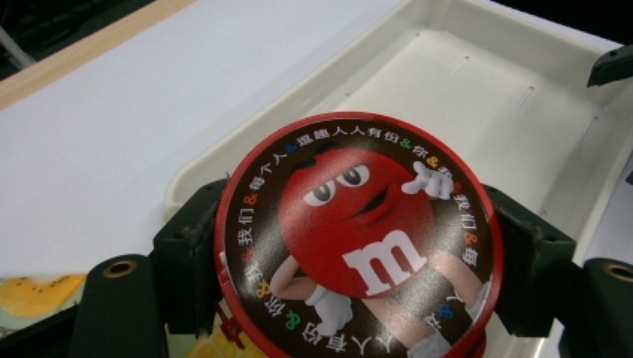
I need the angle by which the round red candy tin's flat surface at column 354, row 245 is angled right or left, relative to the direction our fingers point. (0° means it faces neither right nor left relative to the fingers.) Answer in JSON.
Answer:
{"direction": "right", "degrees": 4}
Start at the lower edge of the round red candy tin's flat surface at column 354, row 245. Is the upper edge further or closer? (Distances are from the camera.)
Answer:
Further
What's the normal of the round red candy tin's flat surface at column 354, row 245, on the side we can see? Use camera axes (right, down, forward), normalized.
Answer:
[0.05, -0.42, -0.91]
